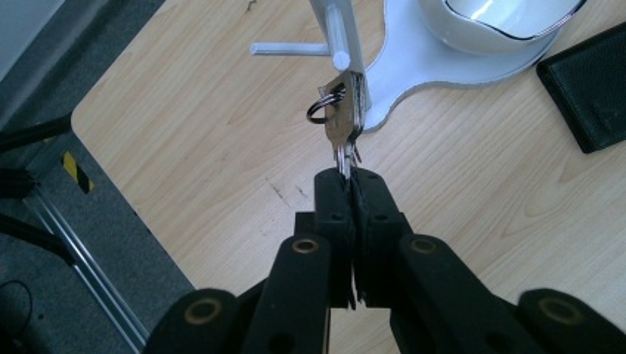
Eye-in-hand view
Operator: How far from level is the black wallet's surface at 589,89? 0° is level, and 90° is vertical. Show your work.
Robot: Normal (right, down, forward): (-0.22, -0.06, -0.97)
Up: (-0.22, -0.07, -0.97)
Result: 1°
